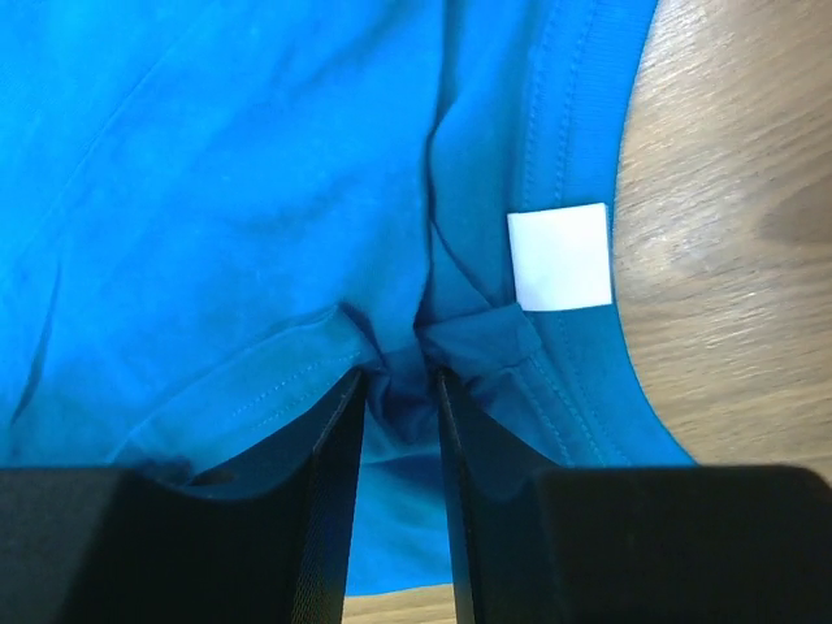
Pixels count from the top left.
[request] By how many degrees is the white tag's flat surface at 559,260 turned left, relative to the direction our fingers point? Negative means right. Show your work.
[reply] Normal (right, down, forward): (-0.21, 0.34, -0.92)
Fingers: (0.00, -0.76, 0.65)
Result: 14
